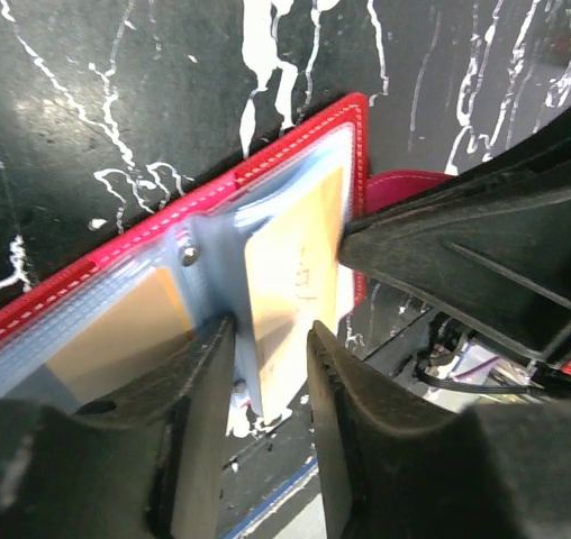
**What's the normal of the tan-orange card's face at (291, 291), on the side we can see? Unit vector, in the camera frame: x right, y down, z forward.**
(0.77, 0.36, -0.52)

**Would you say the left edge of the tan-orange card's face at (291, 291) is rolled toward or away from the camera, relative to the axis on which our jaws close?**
Toward

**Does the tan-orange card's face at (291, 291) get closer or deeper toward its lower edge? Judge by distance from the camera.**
Deeper

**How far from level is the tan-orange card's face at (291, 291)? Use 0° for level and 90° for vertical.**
6°

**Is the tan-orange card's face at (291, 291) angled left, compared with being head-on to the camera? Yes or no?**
No

